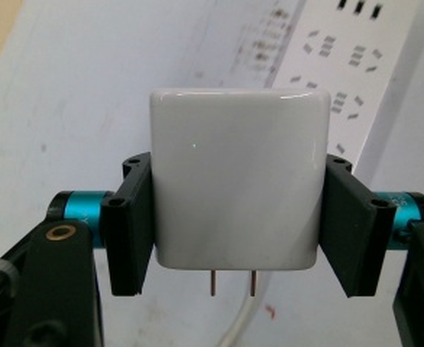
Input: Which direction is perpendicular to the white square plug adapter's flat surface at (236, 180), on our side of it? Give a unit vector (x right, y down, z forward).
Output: [-0.01, 0.25, -0.97]
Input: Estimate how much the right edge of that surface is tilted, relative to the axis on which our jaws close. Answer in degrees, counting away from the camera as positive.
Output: -2
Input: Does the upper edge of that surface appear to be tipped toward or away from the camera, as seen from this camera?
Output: toward
